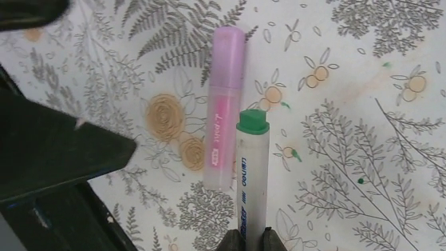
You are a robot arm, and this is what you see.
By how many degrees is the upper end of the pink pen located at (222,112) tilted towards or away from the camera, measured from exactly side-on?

4° towards the camera

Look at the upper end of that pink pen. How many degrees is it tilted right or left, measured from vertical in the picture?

5° right

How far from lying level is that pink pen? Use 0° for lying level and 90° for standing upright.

3°

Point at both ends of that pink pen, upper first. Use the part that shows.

(229,26) and (215,190)

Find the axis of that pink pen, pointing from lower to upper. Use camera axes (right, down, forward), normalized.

x=0.10, y=-0.99, z=-0.10

